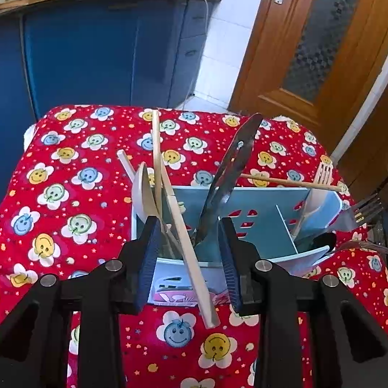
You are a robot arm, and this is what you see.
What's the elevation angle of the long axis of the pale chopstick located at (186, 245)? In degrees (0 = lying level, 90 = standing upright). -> 5°.
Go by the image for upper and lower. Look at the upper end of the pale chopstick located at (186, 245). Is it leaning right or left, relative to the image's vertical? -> Left.
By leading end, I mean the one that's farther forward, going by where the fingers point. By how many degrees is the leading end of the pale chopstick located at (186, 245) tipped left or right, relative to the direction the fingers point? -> 19° left.
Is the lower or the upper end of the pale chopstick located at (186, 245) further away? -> Upper.
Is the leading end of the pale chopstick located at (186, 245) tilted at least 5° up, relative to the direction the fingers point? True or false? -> True.
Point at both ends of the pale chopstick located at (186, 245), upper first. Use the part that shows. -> (160, 161) and (214, 327)
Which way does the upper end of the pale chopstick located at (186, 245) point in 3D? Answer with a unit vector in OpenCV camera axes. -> x=-0.30, y=-0.74, z=0.60
